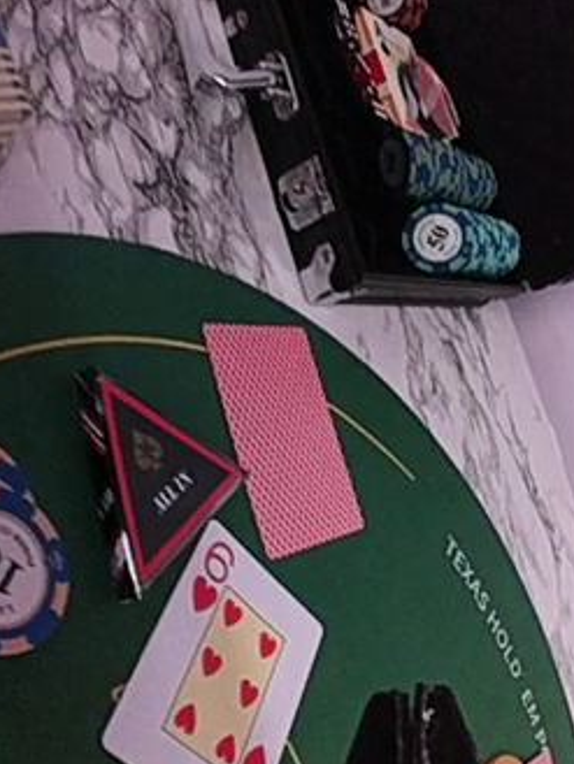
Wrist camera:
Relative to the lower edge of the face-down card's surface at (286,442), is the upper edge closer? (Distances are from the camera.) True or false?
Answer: False
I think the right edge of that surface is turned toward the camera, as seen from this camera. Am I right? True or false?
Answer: False
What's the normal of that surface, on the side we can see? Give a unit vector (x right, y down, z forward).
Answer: [0.75, -0.32, -0.58]
